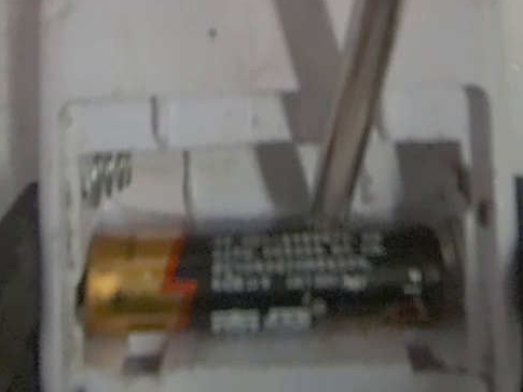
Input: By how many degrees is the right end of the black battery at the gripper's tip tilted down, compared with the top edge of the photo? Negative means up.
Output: -3
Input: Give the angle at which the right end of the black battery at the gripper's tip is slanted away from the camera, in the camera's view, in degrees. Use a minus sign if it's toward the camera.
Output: 1
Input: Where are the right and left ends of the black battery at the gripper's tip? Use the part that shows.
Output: (x=460, y=273) and (x=79, y=291)
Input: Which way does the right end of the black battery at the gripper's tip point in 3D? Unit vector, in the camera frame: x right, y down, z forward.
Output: [1.00, -0.04, 0.01]
